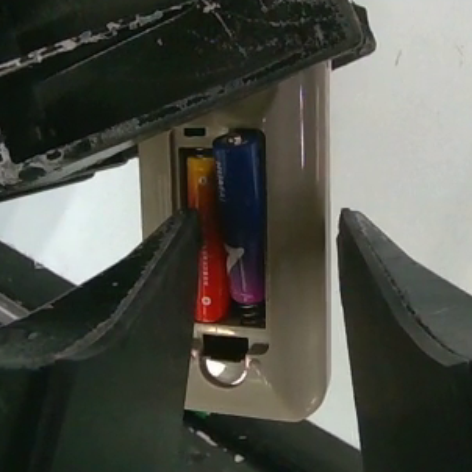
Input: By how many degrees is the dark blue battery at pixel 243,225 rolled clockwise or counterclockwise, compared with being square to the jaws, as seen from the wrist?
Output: Counterclockwise by 4 deg.
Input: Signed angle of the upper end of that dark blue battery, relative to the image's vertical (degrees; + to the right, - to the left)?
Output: -4
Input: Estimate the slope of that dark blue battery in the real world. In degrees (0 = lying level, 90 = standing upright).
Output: 17 deg.
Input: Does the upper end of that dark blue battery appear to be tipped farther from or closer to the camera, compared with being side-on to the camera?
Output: Closer to the camera.
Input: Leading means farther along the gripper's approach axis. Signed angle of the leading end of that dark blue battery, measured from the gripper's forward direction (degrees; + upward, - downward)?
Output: 48
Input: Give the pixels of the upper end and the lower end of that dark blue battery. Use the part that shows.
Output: 237,130 and 249,323
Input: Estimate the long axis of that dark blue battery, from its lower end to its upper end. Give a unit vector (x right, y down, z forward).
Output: (-0.07, -0.96, -0.27)
